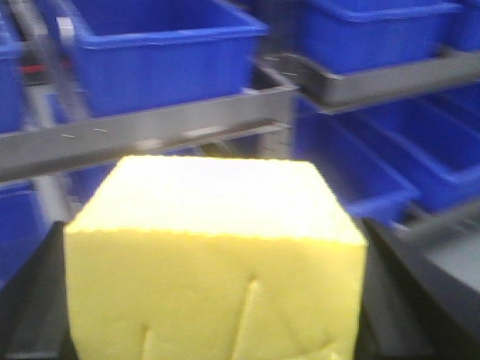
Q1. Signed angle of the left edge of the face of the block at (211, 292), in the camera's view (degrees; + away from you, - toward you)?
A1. 0

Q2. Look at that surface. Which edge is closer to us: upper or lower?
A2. Upper

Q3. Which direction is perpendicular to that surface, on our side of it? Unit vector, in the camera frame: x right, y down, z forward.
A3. (0.06, 0.40, -0.91)

